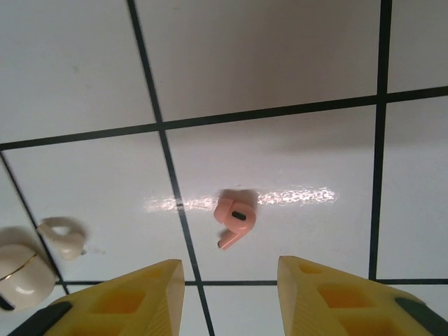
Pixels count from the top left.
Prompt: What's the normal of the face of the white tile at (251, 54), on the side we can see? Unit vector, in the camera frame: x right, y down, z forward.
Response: x=-0.15, y=0.38, z=-0.91

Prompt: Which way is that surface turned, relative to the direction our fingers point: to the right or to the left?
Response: Left

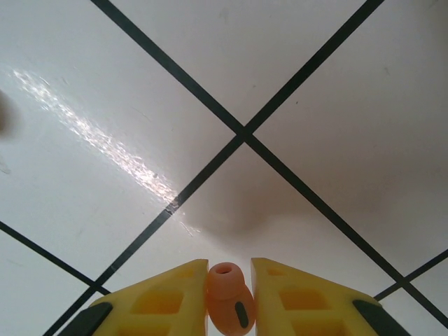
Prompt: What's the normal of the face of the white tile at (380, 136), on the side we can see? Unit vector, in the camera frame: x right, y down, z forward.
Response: x=-0.03, y=0.36, z=-0.93

